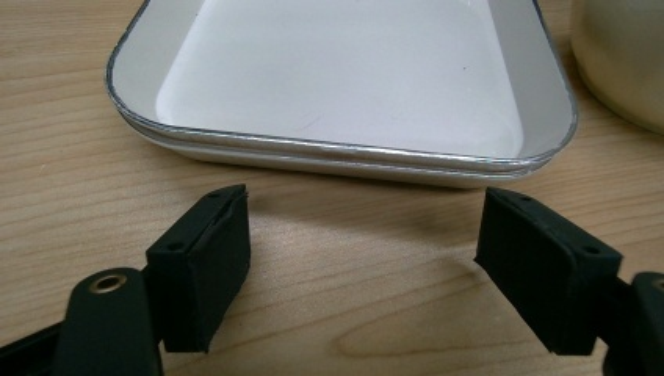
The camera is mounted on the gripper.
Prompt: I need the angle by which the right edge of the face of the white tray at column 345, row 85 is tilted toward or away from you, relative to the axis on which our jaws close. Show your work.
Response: Normal (right, down, forward): (0.06, -0.49, -0.87)
Line between the fingertips: (1.00, 0.00, 0.00)
Result: away by 4 degrees

